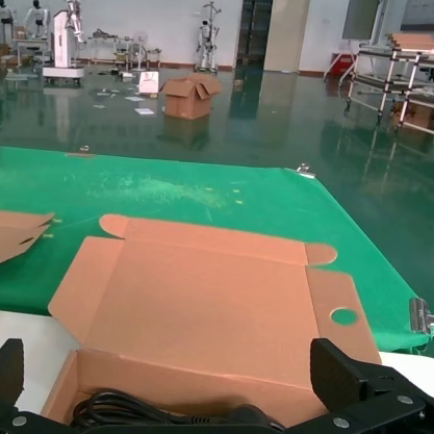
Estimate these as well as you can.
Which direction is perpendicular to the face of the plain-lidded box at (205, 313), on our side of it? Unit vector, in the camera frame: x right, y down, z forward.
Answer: [0.13, -0.86, -0.49]
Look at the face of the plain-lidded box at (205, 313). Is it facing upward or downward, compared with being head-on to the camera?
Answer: Upward
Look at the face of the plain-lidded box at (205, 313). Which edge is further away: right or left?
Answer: The right edge
